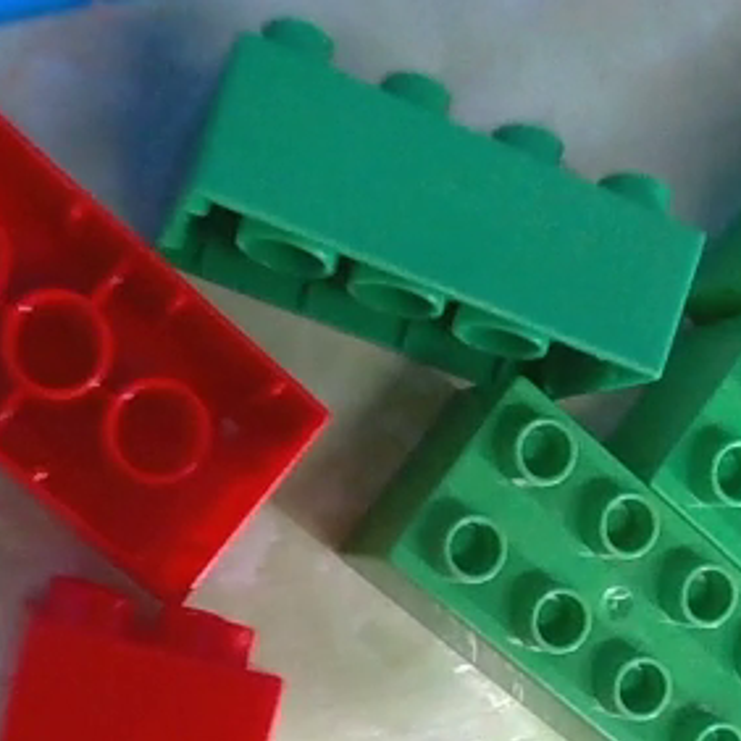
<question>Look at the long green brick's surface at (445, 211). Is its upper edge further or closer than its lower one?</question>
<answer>further</answer>
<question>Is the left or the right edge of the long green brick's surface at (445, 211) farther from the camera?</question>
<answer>the right edge</answer>
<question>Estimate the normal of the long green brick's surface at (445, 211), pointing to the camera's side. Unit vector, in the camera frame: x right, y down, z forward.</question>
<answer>x=0.34, y=-0.13, z=-0.93</answer>
